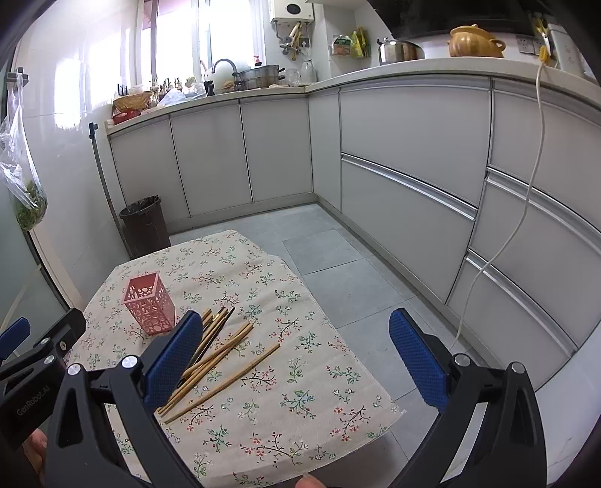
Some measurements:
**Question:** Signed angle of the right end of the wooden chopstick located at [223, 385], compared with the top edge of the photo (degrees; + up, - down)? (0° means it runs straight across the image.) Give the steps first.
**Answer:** Ends: right [280, 343]; left [165, 422]
Result: 34

